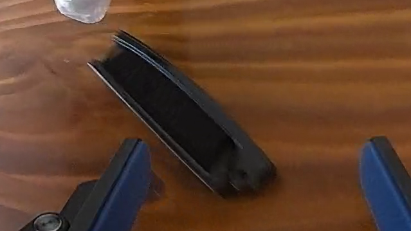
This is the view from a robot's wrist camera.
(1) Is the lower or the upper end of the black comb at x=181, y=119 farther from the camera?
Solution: upper
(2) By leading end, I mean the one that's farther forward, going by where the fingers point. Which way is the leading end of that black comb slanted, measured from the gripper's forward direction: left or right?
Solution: left
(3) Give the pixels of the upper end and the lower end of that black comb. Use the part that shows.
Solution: x=109, y=41 and x=257, y=192
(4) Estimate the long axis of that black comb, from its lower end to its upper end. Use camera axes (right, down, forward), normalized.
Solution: (-0.63, -0.60, 0.49)
